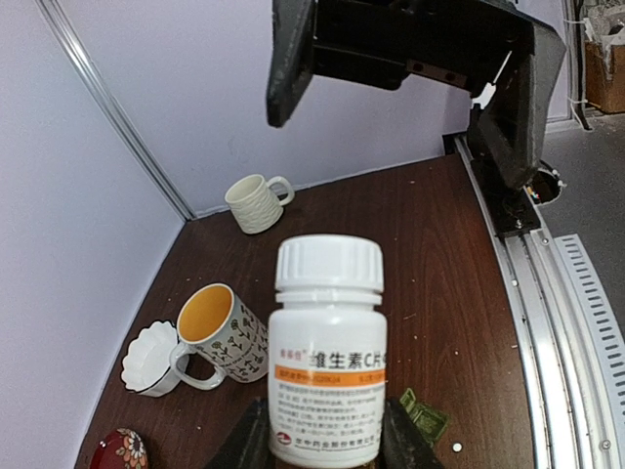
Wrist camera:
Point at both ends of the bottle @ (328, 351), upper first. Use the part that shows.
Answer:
(333, 235) and (322, 468)
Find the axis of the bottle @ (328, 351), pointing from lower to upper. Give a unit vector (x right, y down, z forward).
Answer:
(0.05, -0.95, 0.30)
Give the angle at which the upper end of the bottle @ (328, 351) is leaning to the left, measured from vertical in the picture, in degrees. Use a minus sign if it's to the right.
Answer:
-3
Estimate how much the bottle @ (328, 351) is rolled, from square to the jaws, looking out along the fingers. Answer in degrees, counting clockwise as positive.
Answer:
3
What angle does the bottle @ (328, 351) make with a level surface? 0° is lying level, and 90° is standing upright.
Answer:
28°
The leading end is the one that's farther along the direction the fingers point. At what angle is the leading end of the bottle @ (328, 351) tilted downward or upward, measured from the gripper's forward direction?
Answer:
50° upward
